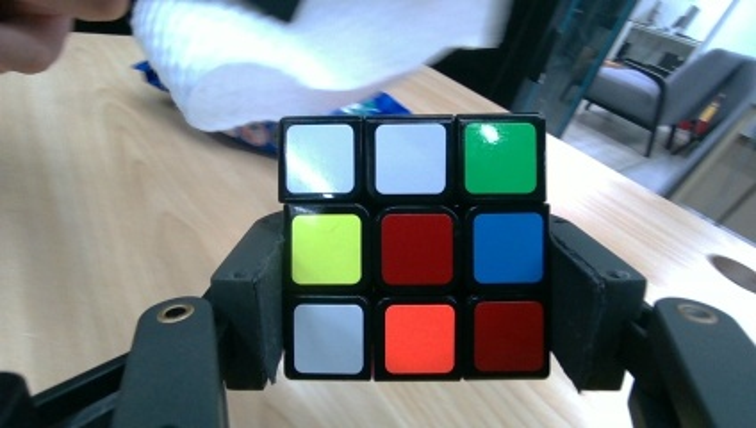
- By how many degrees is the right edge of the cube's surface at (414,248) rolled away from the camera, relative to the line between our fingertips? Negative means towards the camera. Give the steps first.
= Normal (right, down, forward): x=-0.03, y=-0.02, z=-1.00
Line between the fingertips: x=1.00, y=0.01, z=0.01
Result: -2
